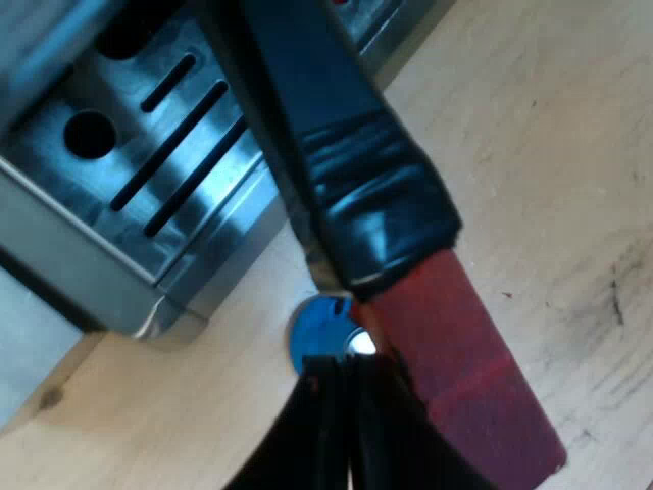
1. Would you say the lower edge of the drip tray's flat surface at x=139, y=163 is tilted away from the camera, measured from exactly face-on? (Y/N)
N
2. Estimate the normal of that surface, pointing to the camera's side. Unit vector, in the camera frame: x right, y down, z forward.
x=0.19, y=-0.09, z=-0.98
